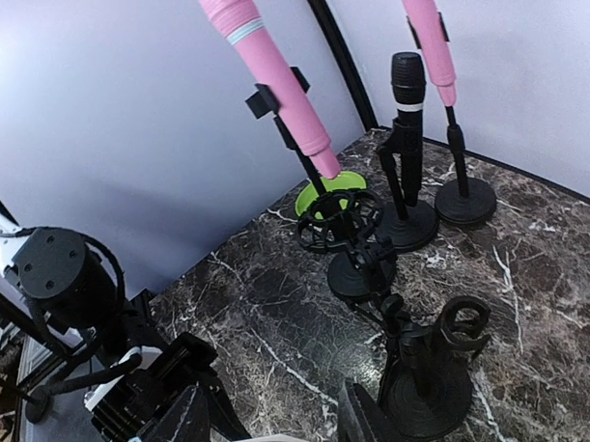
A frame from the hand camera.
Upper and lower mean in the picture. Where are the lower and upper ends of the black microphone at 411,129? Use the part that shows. 411,206 and 406,52
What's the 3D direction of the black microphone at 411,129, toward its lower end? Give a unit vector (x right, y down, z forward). [0.20, 0.73, 0.65]
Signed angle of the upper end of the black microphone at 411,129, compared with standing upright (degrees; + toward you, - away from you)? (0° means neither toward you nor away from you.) -1
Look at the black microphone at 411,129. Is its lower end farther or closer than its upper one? farther
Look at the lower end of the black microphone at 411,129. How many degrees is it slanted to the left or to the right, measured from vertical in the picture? to the right by 2 degrees
